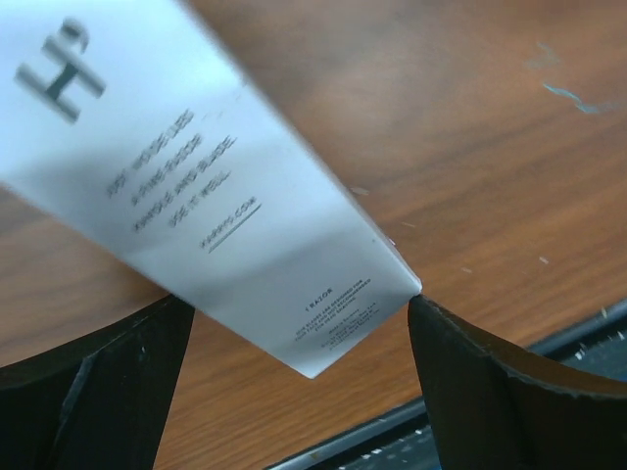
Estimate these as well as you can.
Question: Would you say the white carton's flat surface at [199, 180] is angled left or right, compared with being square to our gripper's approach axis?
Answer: right

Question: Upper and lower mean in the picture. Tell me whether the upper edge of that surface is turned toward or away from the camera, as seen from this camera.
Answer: toward

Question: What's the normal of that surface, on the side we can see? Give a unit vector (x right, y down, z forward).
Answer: [0.26, 0.49, -0.83]

